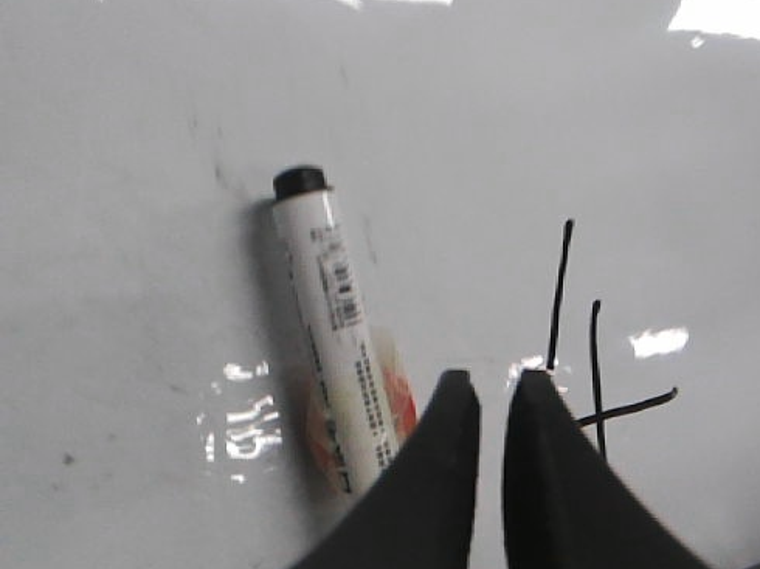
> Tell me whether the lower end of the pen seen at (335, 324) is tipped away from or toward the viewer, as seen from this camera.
away from the viewer
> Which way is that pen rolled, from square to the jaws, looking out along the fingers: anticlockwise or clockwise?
anticlockwise
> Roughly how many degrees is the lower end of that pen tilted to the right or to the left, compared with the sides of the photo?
to the right by 15 deg
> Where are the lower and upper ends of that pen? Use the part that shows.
(379, 487) and (293, 168)
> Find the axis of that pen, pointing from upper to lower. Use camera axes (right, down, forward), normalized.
x=0.26, y=0.95, z=0.15
